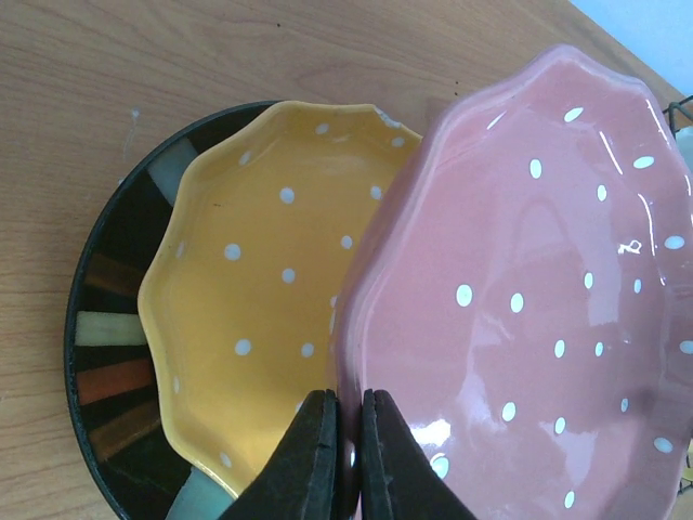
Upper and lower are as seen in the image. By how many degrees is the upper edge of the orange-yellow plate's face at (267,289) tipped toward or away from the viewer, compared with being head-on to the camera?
1° away from the viewer
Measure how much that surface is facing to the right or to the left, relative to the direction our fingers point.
40° to the right
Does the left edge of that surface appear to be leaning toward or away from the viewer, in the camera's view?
toward the viewer
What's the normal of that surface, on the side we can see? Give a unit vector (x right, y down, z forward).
[0.59, -0.07, -0.81]
